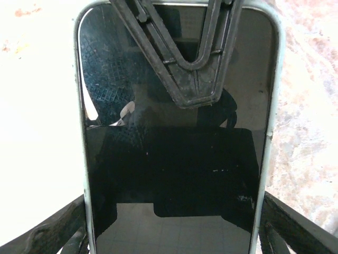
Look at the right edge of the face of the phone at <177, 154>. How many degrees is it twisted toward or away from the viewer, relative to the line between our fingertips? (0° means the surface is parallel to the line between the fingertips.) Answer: 2 degrees away
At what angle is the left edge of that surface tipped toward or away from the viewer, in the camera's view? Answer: 3 degrees toward
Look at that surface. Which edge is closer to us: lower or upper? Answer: upper
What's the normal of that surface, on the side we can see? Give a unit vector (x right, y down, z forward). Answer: (0.00, 0.18, -0.98)
